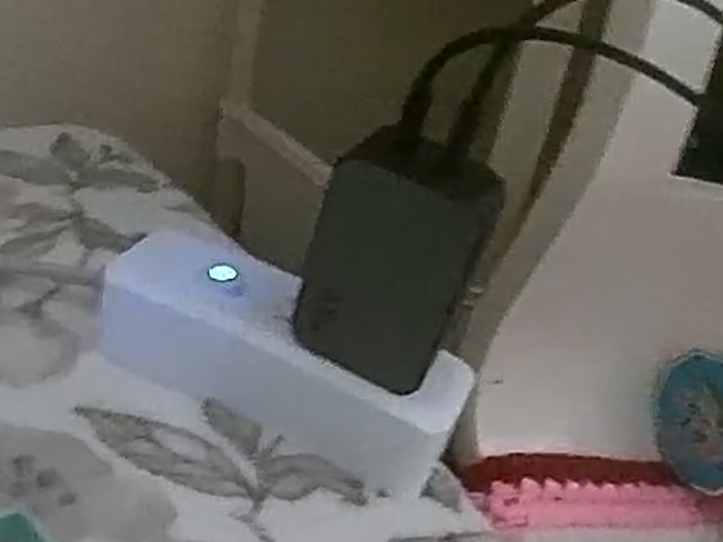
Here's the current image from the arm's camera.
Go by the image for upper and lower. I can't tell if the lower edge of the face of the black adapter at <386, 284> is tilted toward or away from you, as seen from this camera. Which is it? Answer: away from me
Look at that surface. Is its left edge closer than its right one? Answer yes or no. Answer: no
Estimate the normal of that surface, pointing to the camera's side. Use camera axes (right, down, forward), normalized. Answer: (-0.31, 0.40, -0.86)
